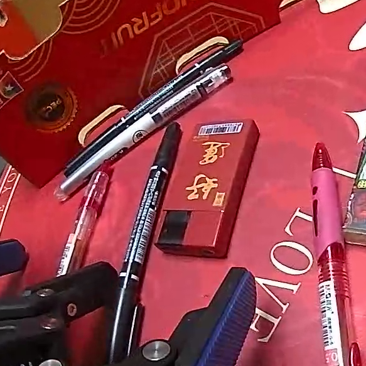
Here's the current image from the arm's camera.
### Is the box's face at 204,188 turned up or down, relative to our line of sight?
Up

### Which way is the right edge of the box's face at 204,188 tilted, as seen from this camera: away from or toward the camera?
Toward

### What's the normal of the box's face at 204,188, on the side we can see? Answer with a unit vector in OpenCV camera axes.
x=-0.49, y=-0.54, z=-0.68

